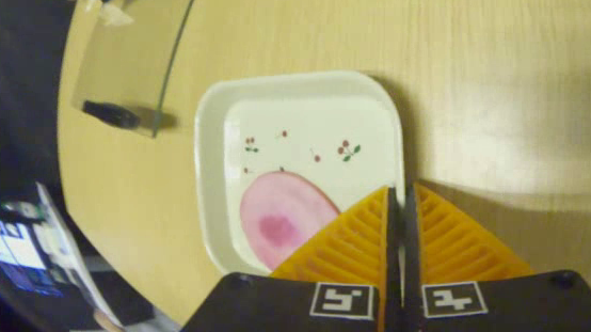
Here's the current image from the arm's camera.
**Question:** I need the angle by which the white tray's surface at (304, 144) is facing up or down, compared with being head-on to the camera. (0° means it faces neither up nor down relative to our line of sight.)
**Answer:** Down by 3°.

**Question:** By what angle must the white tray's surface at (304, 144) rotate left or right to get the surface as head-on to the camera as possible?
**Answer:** Turn it right by 35°.

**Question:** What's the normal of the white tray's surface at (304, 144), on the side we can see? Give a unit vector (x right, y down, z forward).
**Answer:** [-0.60, 0.10, -0.79]

